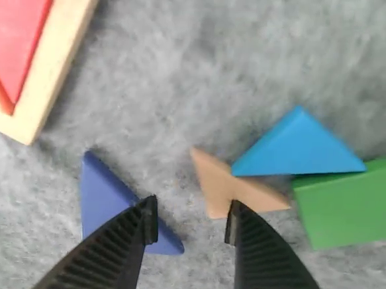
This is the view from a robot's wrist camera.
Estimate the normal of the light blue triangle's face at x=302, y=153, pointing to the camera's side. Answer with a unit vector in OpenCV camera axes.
(-0.07, 0.52, -0.85)
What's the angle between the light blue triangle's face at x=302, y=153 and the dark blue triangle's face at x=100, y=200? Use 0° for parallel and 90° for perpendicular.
3 degrees
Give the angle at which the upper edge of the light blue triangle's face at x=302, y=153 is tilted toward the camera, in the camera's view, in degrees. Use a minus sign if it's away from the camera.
34
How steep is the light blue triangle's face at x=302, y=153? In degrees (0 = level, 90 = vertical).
3 degrees
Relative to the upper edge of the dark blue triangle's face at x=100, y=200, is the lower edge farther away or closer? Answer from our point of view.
farther away
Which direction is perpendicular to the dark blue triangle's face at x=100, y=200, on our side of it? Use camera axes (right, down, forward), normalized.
(-0.04, 0.48, -0.88)
